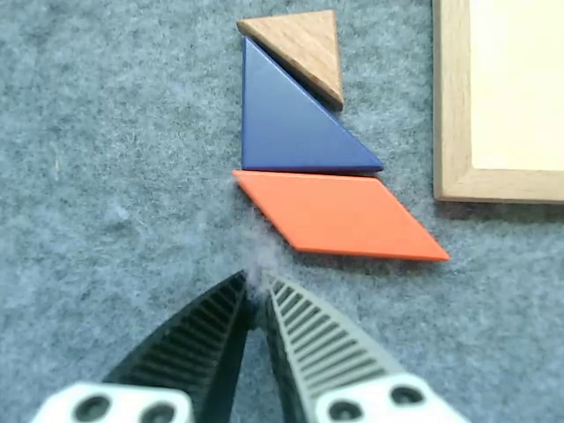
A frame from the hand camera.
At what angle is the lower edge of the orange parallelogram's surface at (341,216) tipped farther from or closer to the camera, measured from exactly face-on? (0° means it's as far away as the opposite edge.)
Closer to the camera by 7°.
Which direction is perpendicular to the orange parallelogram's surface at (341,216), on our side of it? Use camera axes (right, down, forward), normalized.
(-0.05, -0.14, -0.99)
